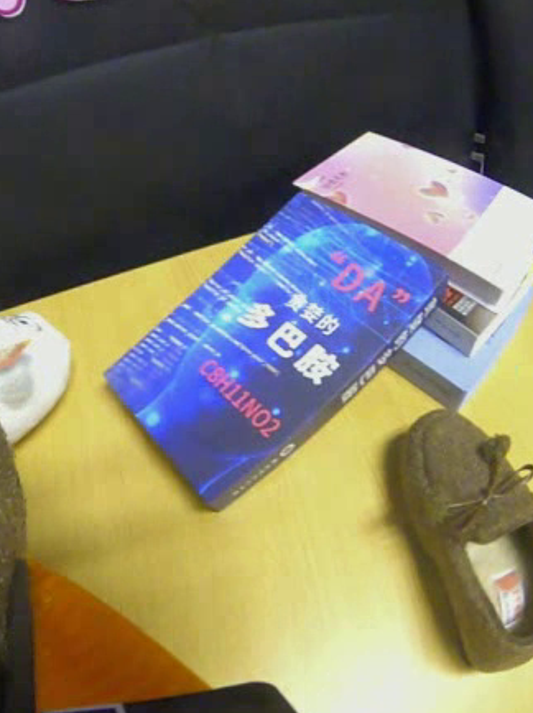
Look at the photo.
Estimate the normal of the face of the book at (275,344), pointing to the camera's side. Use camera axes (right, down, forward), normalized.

(-0.22, -0.45, -0.87)

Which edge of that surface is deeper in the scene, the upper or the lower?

Upper.

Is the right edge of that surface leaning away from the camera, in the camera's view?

No.

